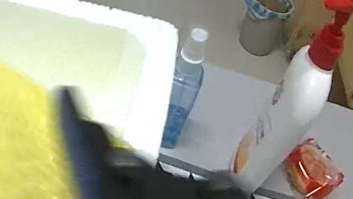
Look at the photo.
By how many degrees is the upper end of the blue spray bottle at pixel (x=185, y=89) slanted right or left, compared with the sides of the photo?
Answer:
16 deg right.
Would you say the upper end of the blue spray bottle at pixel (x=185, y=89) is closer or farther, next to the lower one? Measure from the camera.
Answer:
Closer.
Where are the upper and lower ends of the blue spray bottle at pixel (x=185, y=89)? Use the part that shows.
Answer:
(x=200, y=27) and (x=166, y=149)
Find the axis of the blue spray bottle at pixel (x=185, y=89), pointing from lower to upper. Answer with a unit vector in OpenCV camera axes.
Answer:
[0.20, -0.76, -0.61]
